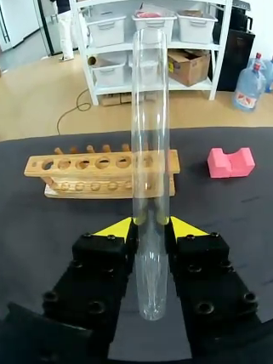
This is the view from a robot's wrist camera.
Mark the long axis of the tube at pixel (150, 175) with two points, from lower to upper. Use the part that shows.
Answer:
(150, 320) and (153, 28)
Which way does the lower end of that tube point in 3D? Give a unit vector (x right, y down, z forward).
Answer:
x=-0.01, y=1.00, z=0.07
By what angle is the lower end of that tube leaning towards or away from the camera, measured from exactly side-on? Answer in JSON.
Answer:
{"direction": "away", "degrees": 5}
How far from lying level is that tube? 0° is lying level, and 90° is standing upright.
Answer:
32°
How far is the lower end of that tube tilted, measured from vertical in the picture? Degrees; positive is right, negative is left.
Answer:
0
